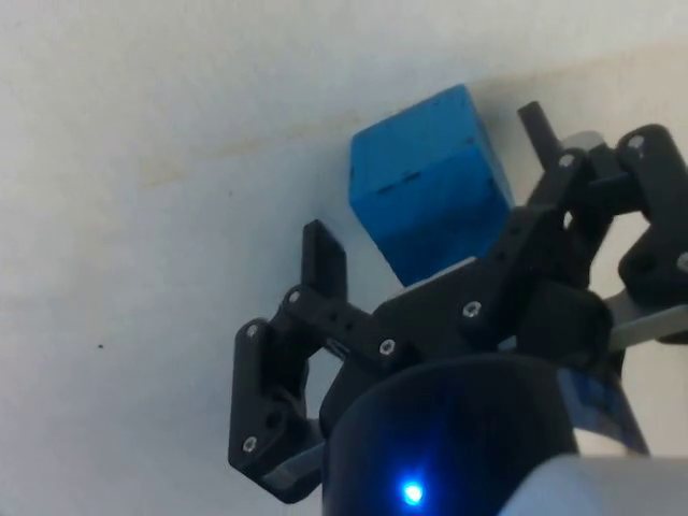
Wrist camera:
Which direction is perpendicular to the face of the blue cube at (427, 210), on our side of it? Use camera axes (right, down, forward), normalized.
x=-0.12, y=0.57, z=-0.81
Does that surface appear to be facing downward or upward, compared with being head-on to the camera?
Down.
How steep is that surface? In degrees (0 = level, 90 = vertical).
4 degrees.
